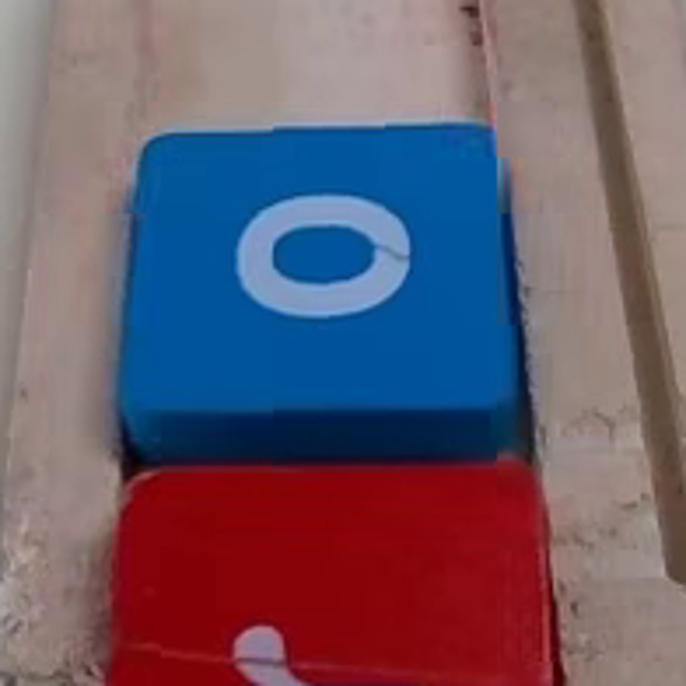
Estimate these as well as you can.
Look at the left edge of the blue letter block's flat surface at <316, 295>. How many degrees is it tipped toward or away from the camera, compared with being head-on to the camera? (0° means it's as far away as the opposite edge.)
away from the camera by 2°
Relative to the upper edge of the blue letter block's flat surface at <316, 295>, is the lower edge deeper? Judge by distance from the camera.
no
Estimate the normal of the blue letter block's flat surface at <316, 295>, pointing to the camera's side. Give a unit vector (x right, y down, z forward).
(-0.01, -0.70, -0.71)
